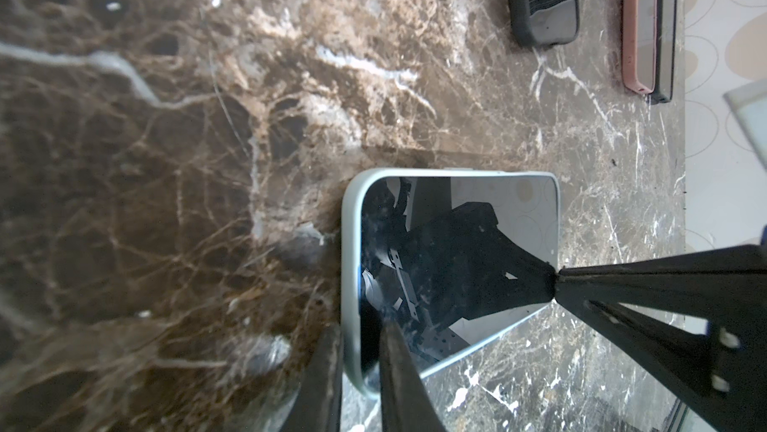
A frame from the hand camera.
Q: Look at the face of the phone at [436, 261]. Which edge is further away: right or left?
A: The right edge
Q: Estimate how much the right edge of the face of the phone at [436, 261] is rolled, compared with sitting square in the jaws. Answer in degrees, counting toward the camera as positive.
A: -34
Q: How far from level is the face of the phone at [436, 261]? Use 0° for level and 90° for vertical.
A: 0°
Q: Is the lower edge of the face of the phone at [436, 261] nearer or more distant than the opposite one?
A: More distant
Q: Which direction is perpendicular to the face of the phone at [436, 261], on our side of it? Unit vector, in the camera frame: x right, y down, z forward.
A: [0.63, 0.10, -0.77]
